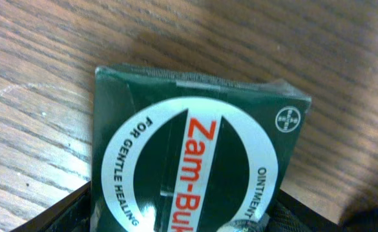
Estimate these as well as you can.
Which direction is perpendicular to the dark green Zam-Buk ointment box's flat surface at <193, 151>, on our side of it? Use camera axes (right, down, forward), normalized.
[0.09, 0.27, -0.96]
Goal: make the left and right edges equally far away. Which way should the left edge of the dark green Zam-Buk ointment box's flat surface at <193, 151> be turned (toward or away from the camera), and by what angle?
Turn it away from the camera by 7°
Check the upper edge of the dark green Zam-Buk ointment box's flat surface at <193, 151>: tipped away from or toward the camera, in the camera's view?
Toward the camera
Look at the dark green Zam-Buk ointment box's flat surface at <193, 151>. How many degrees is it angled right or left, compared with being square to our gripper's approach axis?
Right by 1°
